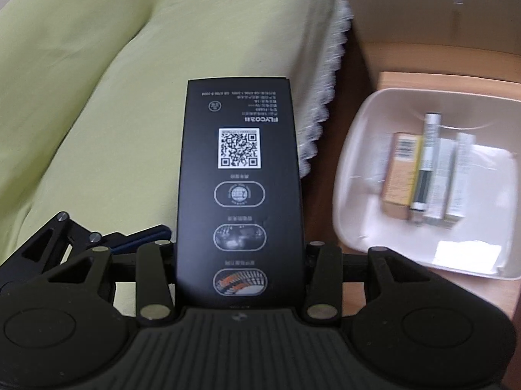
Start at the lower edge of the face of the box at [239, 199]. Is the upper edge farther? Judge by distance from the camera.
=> Yes.
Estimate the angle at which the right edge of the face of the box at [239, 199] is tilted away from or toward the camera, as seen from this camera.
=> 0 degrees.
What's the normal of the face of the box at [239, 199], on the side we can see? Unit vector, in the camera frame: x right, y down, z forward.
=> (0.06, -0.25, -0.97)
